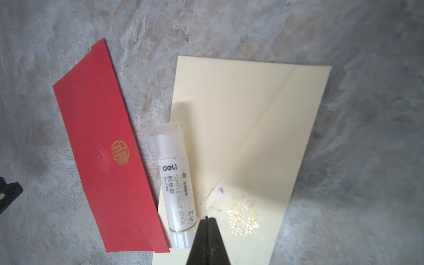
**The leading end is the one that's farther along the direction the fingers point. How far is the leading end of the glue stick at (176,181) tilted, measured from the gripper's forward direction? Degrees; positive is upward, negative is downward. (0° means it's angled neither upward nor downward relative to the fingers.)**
70

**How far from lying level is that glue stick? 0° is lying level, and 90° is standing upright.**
1 degree

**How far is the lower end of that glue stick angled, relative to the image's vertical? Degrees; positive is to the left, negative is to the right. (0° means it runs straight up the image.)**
-9

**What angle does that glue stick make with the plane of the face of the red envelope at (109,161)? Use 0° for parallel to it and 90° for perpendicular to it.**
2 degrees

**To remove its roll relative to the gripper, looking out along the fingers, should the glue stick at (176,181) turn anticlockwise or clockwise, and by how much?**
turn it clockwise by 9 degrees

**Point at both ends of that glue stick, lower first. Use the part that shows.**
(186,248) and (166,123)

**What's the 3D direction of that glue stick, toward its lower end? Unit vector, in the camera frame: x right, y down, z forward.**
(0.14, 0.99, 0.07)

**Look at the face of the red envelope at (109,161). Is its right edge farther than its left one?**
nope

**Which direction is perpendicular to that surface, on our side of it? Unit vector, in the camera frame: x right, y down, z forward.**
(-0.31, 0.08, -0.95)

